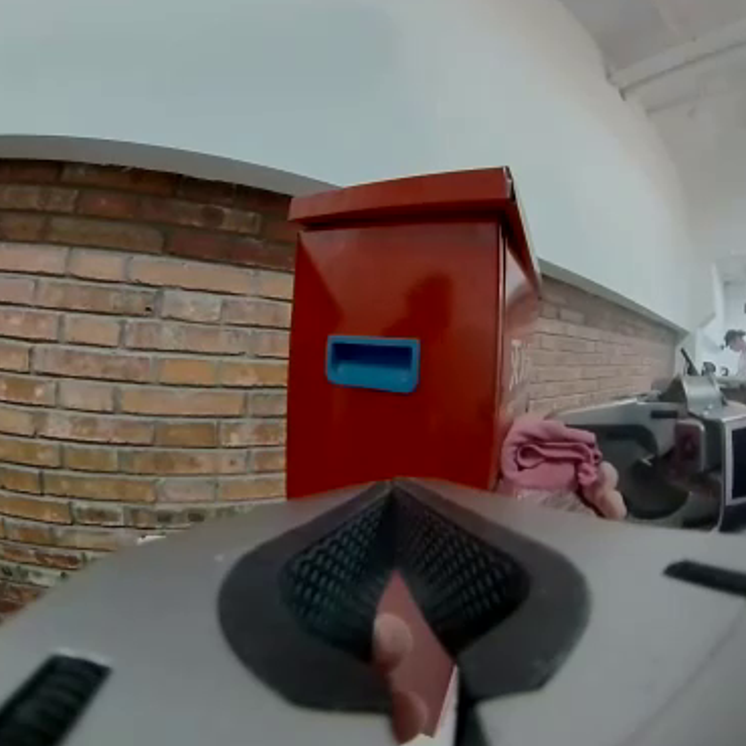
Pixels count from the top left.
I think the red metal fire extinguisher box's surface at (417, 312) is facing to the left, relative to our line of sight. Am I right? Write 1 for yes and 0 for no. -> 1
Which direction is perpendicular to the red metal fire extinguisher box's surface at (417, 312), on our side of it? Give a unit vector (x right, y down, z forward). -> [-0.53, 0.07, -0.85]
